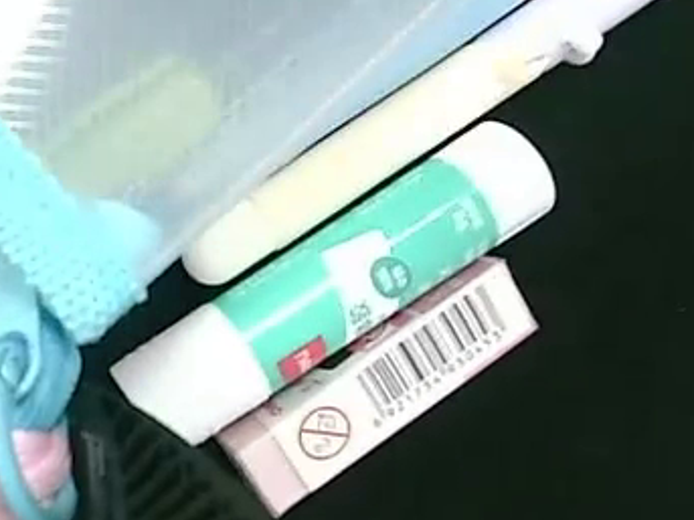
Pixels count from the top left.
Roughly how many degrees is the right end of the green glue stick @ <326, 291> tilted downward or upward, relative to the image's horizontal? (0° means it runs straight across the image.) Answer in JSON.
{"direction": "up", "degrees": 33}

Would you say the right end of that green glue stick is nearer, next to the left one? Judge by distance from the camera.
No

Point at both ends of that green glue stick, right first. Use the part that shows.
<537, 151> and <138, 414>

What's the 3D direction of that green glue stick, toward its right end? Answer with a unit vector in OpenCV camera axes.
(0.78, -0.53, 0.32)

